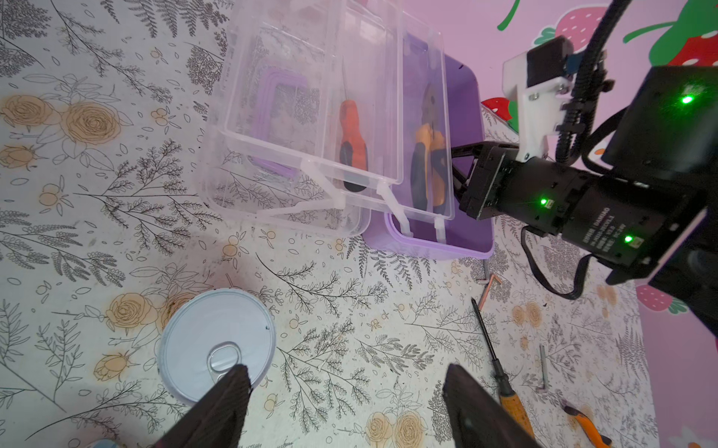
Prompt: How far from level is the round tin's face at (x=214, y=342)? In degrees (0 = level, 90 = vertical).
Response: 1°

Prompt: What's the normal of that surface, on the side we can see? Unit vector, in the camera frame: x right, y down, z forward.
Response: [0.45, -0.25, -0.86]

